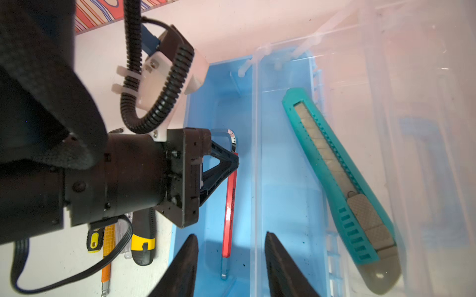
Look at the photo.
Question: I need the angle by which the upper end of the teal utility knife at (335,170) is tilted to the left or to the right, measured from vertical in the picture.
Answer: 29 deg to the left.

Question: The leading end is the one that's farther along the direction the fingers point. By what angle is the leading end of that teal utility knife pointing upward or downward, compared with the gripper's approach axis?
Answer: 40 deg upward.

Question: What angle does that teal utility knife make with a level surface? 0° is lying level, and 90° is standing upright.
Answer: 1 deg.

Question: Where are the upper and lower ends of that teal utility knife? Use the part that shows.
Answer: (290,88) and (403,293)

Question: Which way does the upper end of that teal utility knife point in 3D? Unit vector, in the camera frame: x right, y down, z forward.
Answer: [-0.33, -0.88, 0.35]

